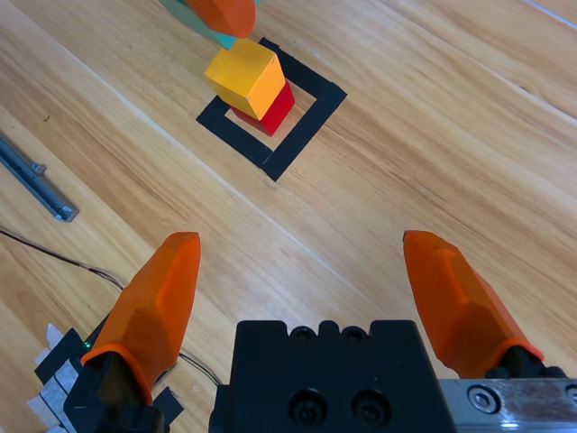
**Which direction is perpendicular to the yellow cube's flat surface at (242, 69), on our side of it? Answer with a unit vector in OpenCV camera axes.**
x=-0.15, y=-0.13, z=-0.98

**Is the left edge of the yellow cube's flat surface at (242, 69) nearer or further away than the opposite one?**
Further away

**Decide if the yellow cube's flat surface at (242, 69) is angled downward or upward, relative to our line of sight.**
Up

